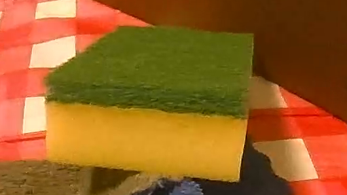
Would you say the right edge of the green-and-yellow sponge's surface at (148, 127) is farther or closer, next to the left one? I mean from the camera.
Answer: Closer.
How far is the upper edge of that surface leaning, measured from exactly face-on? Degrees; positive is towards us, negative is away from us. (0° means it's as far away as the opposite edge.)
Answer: 14
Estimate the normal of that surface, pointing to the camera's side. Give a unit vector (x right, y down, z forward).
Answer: [-0.15, 0.17, -0.97]
